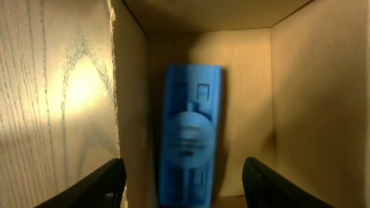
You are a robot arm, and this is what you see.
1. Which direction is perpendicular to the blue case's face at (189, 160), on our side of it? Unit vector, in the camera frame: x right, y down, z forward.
(0.01, 0.10, -0.99)
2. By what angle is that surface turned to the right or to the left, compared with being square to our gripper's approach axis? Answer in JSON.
{"direction": "right", "degrees": 1}
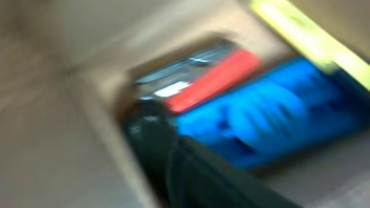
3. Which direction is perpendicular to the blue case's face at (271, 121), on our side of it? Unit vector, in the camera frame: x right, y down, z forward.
(0.12, -0.11, -0.99)
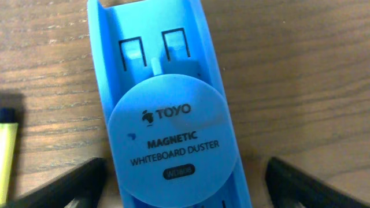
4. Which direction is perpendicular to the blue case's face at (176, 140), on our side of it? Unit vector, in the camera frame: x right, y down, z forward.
(0.04, -0.06, -1.00)
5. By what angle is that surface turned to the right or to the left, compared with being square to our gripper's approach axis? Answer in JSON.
{"direction": "right", "degrees": 2}
